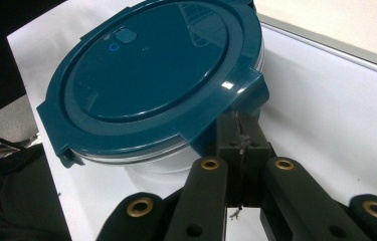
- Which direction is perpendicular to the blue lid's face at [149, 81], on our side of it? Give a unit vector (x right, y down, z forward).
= (-0.34, -0.50, -0.80)
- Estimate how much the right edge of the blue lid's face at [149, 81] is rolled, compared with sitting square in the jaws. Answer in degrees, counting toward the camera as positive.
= 15
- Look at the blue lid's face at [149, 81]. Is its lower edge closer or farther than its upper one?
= closer
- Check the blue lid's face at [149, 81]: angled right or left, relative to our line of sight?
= left
